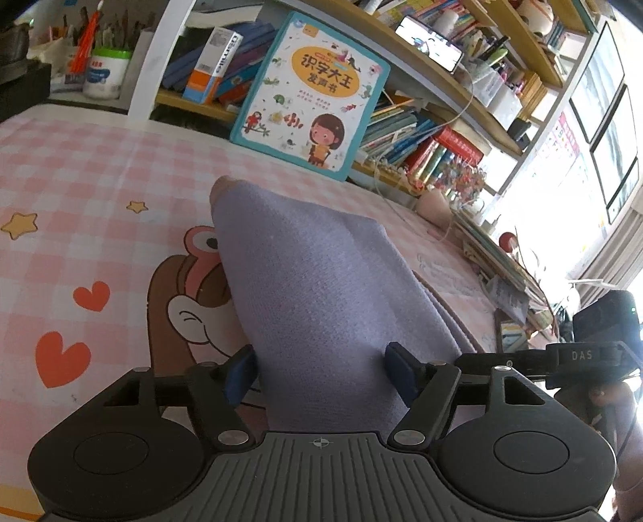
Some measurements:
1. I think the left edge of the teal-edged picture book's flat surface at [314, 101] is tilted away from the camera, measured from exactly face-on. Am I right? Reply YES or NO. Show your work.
Normal (right, down, forward): x=0.42, y=0.38, z=-0.83
Result: NO
